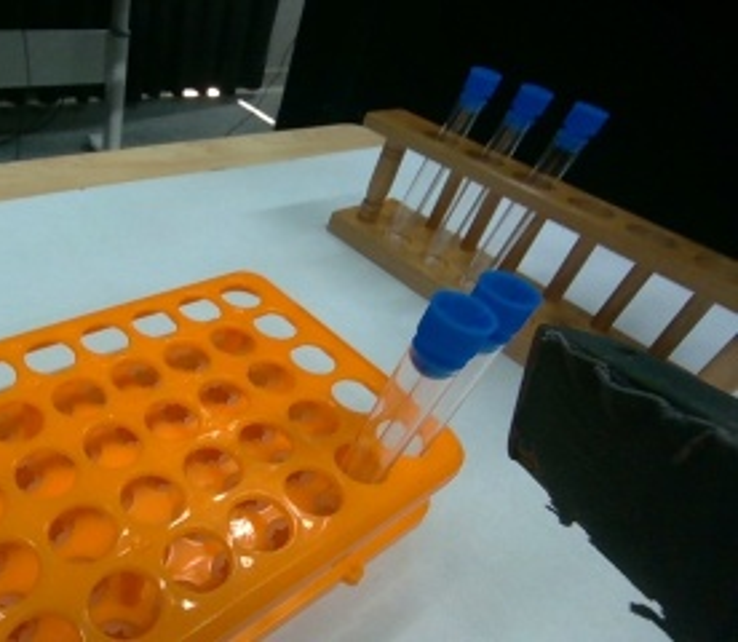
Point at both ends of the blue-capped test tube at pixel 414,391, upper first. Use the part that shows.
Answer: 473,297 and 356,481
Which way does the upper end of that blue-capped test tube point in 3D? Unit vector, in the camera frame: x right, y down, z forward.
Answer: (0.32, -0.71, -0.63)
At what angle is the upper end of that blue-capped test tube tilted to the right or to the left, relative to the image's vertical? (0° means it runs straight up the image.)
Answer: 32° right
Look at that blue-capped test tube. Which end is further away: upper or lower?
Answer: lower
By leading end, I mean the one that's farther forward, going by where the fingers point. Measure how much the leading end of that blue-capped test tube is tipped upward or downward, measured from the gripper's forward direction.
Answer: 63° down
